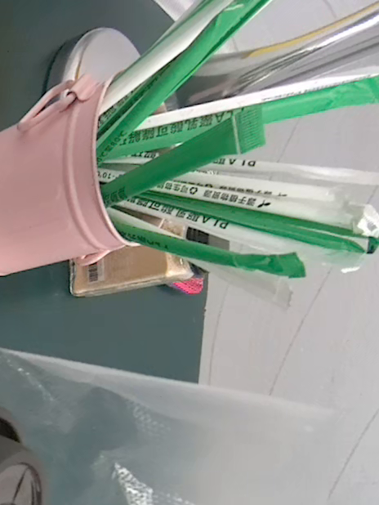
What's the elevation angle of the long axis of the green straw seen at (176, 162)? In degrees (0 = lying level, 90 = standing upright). 81 degrees
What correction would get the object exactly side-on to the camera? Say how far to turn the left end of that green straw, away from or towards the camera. turn it towards the camera by 16 degrees
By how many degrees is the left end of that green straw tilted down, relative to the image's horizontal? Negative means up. 25
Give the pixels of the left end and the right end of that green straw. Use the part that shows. (102, 197) and (263, 122)
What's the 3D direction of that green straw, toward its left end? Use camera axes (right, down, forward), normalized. [-0.93, 0.25, 0.28]
